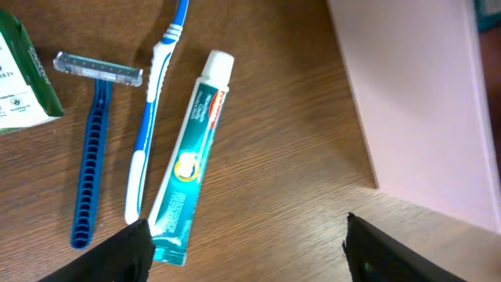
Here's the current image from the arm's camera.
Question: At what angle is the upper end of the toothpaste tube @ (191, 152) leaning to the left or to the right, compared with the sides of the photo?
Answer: to the right by 17 deg

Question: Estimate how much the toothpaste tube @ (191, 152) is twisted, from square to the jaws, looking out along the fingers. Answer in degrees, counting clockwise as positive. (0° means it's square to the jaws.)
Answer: 19

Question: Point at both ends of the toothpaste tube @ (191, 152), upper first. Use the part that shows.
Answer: (223, 52) and (157, 261)

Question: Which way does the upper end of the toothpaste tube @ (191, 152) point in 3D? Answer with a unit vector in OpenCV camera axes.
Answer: x=0.31, y=-0.95, z=-0.04

